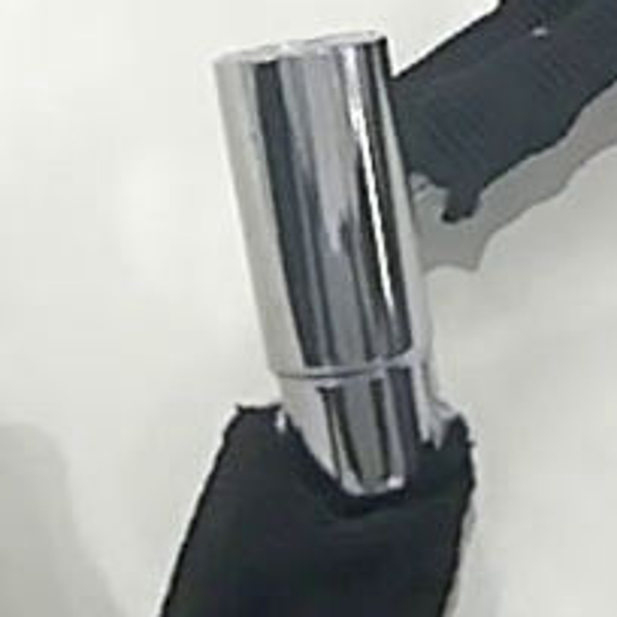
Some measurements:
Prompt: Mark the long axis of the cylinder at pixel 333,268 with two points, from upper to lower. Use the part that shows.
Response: 287,42 and 381,497

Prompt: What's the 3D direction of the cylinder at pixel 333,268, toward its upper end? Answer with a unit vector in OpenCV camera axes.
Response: (-0.21, -0.96, -0.19)

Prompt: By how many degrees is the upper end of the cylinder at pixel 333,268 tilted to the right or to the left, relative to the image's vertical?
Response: To the left by 12 degrees.

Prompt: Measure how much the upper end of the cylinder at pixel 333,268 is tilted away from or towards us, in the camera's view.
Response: Towards us by 10 degrees.

